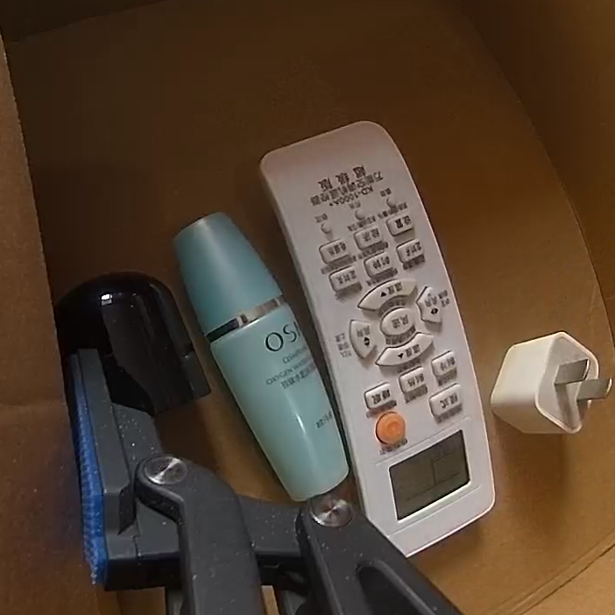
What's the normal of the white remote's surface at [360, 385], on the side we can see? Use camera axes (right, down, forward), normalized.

x=0.28, y=-0.08, z=-0.96

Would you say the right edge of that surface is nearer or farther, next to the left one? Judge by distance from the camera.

farther

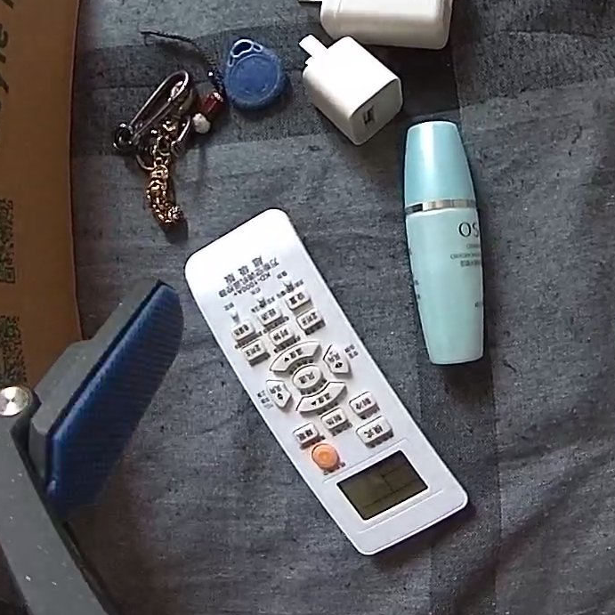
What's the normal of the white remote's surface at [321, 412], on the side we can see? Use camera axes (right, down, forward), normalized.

x=-0.18, y=0.02, z=-0.98

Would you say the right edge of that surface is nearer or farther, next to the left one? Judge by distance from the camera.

nearer

